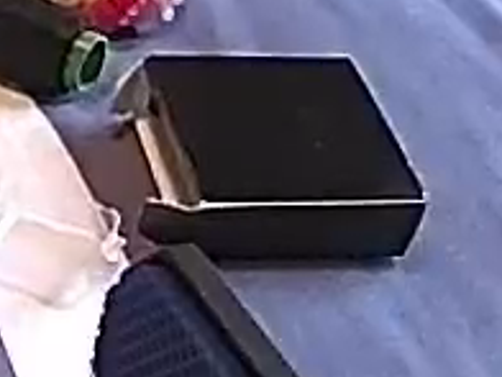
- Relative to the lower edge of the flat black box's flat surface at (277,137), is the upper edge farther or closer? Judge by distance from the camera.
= Farther.
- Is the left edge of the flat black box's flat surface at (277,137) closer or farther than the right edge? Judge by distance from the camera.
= Closer.
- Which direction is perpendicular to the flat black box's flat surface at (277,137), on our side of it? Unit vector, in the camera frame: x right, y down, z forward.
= (0.25, -0.76, -0.60)
